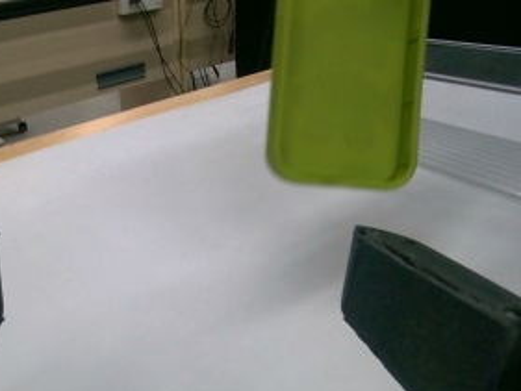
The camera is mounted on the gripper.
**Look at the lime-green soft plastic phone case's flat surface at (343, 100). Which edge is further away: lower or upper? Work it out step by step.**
Normal (right, down, forward): (0.34, -0.13, -0.93)
Result: the upper edge

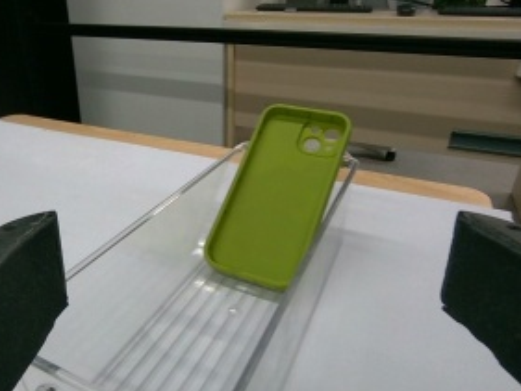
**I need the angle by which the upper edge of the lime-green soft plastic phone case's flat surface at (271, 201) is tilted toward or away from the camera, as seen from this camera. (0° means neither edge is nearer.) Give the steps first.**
Normal (right, down, forward): (-0.14, -0.48, -0.87)
Result: 28° away from the camera

